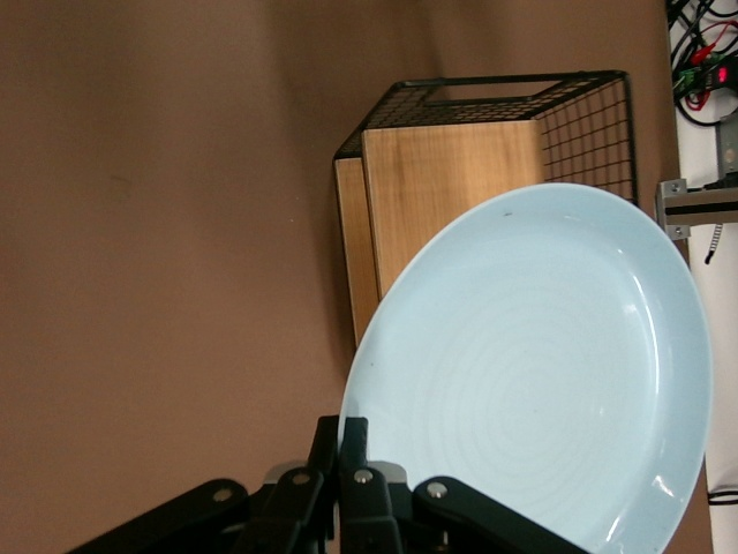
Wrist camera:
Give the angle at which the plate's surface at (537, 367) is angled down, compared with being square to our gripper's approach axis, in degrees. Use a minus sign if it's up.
0
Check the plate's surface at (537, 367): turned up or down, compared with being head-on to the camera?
Down
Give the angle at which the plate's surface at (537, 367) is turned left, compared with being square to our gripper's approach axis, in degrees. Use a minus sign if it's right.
-15
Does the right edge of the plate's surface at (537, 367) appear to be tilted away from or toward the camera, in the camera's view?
Away
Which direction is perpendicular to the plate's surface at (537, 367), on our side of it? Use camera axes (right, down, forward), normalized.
[0.27, 0.11, -0.96]
